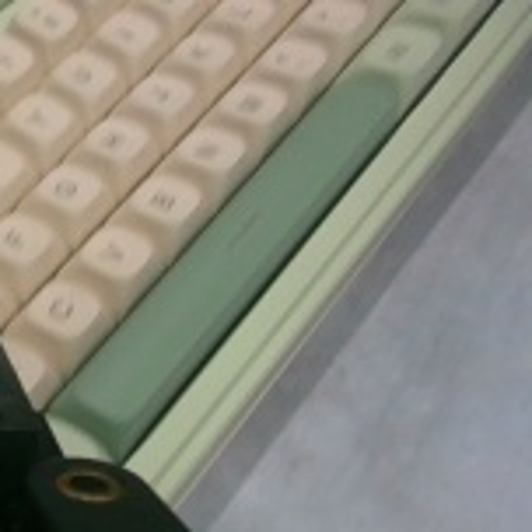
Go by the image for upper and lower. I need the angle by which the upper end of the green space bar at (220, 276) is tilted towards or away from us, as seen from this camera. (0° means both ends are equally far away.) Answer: Away by 42°.
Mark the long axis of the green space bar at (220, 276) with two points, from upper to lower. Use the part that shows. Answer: (389, 77) and (82, 437)
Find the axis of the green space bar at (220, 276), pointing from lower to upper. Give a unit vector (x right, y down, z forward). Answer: (0.45, -0.60, 0.66)
